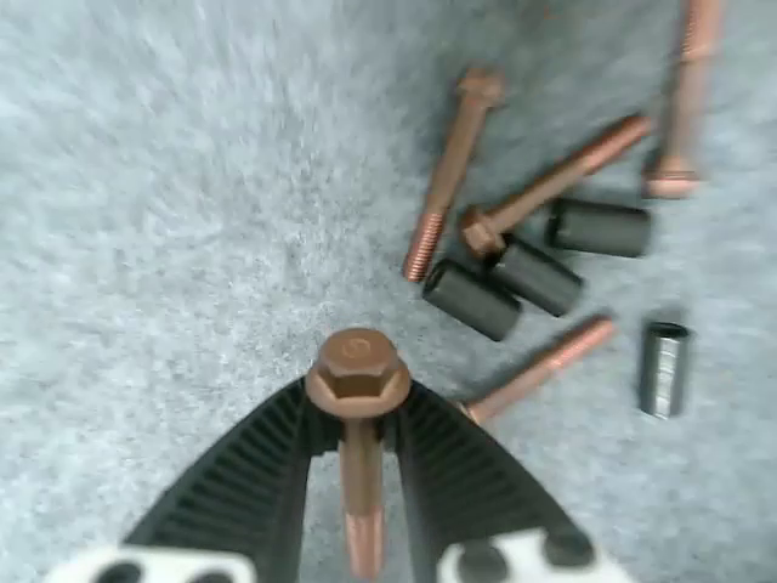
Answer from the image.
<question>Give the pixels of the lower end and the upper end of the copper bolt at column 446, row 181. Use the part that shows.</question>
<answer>column 410, row 280 and column 486, row 71</answer>
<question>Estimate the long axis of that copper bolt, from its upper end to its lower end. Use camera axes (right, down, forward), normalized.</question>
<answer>[-0.31, 0.89, 0.34]</answer>
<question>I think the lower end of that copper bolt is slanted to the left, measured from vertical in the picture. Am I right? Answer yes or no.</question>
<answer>yes</answer>
